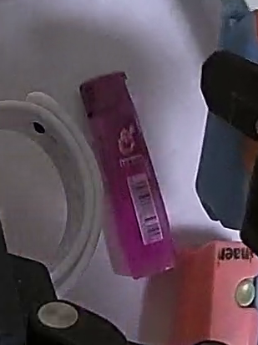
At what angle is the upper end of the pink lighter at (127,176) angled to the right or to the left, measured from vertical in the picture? To the left by 15°.
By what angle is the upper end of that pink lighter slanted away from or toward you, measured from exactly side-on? Away from me by 6°.
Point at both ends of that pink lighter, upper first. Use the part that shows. (98,77) and (152,277)
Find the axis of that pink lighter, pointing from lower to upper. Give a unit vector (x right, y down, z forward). x=-0.28, y=-0.95, z=0.11
